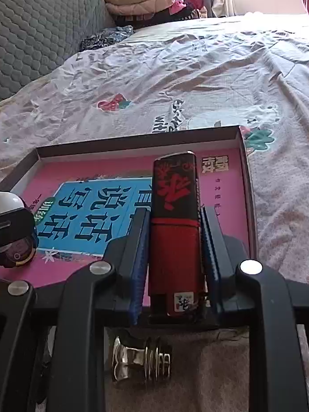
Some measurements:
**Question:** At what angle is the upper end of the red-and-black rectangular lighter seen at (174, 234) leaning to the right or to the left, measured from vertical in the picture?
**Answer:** 1 degree left.

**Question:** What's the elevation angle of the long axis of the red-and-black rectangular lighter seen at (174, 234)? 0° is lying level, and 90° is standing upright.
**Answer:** 15 degrees.

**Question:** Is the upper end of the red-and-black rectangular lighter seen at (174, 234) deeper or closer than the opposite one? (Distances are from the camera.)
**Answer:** Deeper.

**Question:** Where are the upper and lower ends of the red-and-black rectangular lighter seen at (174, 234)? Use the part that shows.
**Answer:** (173, 151) and (176, 316)

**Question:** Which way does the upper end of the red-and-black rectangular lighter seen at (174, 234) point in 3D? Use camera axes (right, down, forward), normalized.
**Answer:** x=0.03, y=-0.86, z=0.50

